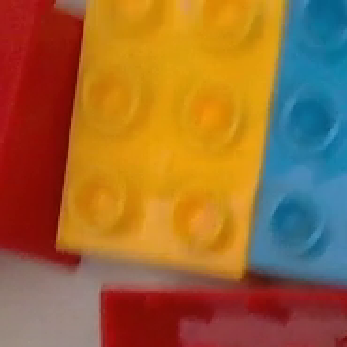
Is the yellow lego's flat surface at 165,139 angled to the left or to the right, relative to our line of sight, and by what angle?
18° left

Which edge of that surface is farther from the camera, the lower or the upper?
Upper

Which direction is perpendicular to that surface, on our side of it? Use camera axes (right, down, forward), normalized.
[-0.30, -0.22, -0.93]

